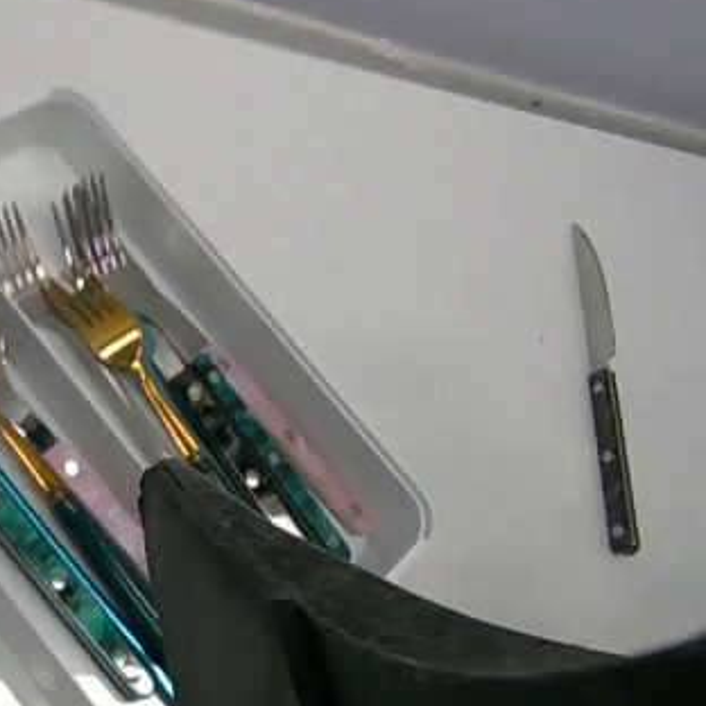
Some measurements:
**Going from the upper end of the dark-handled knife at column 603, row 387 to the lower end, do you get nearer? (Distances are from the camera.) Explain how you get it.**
Ends: lower column 623, row 555; upper column 584, row 223
Axis, upper to lower (right, down, forward): (-0.05, 0.78, -0.62)
Result: Yes

